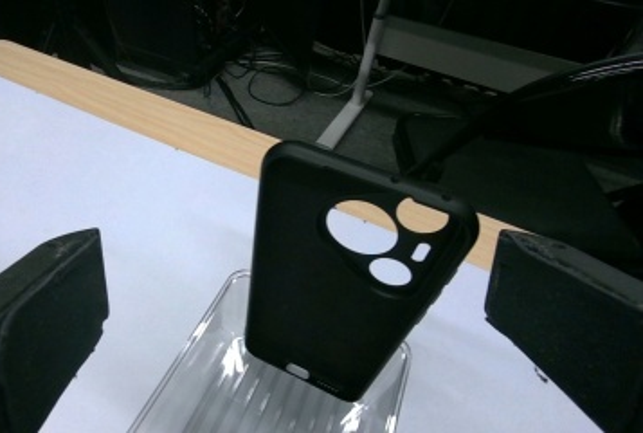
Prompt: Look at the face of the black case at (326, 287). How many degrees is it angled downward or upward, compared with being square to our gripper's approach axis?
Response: down by 26°

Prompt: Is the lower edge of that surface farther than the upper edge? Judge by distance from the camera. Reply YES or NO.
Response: YES

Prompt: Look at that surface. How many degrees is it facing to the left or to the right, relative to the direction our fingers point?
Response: left by 23°

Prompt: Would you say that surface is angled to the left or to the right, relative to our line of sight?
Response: left

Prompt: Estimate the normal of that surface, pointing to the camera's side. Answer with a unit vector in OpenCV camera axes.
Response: [-0.24, 0.65, -0.72]

